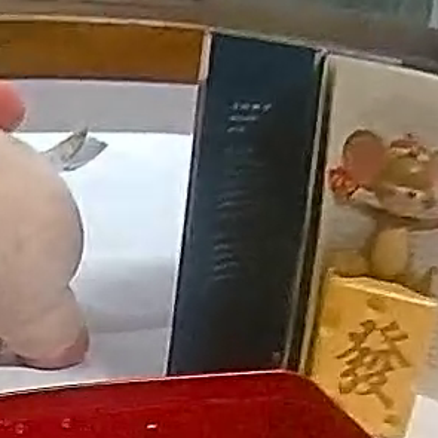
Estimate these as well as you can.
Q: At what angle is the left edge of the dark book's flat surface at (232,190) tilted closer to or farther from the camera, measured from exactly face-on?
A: 51° closer
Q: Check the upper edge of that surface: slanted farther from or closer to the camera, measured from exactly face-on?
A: Closer
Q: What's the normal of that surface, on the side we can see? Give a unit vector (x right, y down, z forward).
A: [0.74, 0.24, -0.62]
